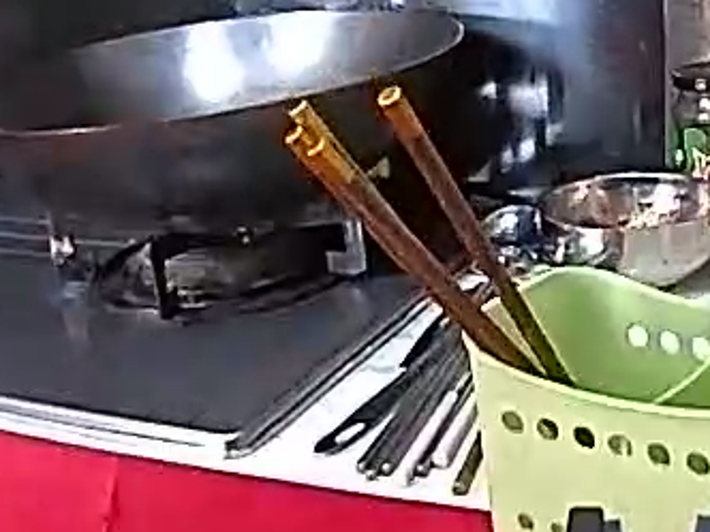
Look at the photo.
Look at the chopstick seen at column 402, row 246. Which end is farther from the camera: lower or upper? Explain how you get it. Ends: upper column 286, row 116; lower column 520, row 374
Axis, lower to upper (right, down, forward): [-0.60, -0.63, -0.48]
Result: Lower
